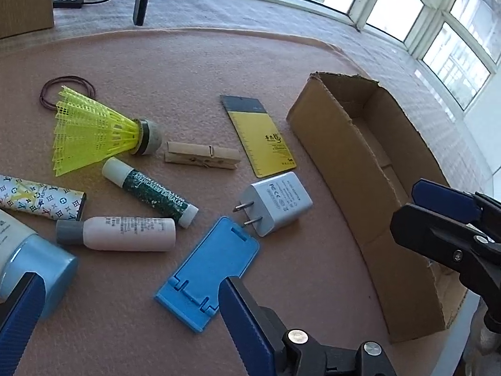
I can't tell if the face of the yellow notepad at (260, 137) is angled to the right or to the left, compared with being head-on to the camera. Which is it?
Right.

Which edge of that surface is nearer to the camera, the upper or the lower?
Lower.

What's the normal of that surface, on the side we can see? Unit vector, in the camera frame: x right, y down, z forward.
x=0.41, y=-0.52, z=-0.75

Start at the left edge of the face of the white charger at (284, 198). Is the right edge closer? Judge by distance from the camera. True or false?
False.

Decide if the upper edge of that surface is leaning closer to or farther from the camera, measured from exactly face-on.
Farther.

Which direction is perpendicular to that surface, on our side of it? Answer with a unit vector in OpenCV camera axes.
x=0.44, y=-0.52, z=-0.73

